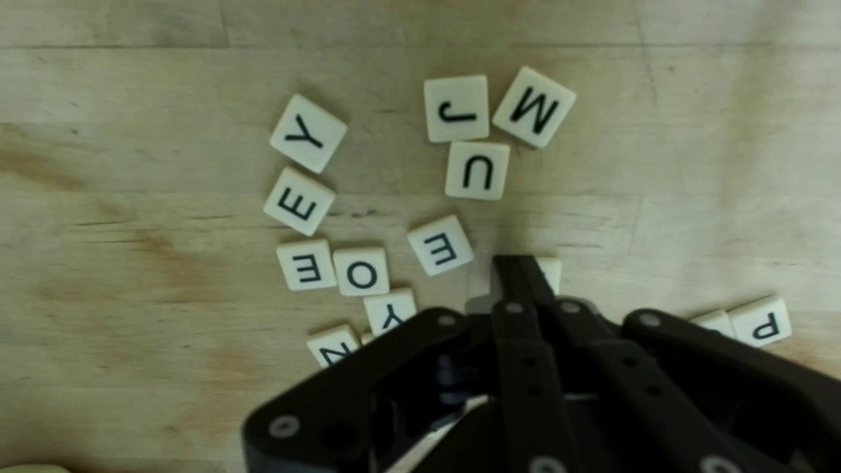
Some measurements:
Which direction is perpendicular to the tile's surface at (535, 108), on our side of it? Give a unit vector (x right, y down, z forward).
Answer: [-0.07, 0.45, -0.89]
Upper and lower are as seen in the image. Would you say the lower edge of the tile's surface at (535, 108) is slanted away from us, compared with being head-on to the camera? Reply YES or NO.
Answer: YES
